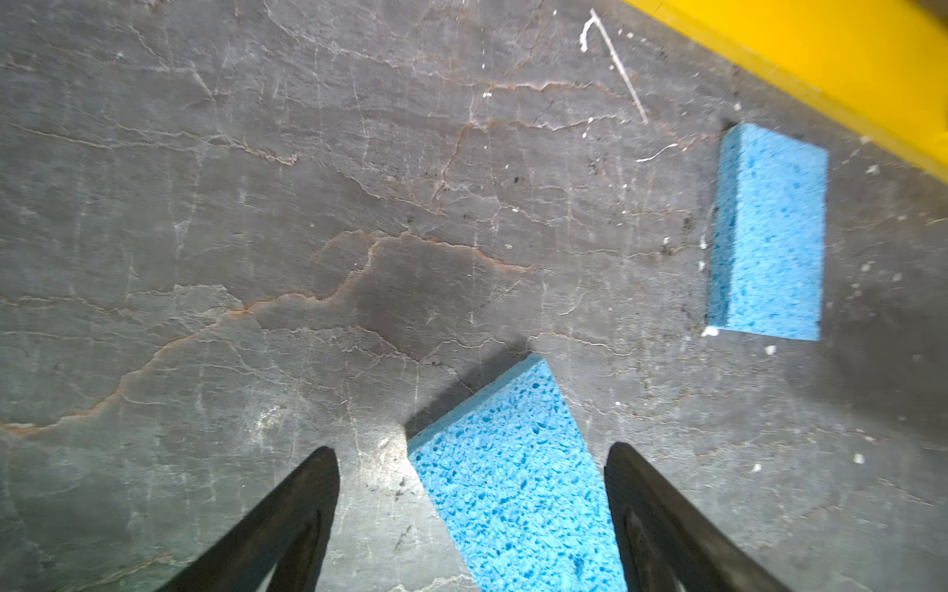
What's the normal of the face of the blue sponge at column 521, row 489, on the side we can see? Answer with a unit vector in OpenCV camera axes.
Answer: x=0.25, y=0.00, z=-0.97
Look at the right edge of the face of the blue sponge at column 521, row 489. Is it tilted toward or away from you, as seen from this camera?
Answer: away from me
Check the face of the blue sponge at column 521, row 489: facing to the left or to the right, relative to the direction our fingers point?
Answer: to the right
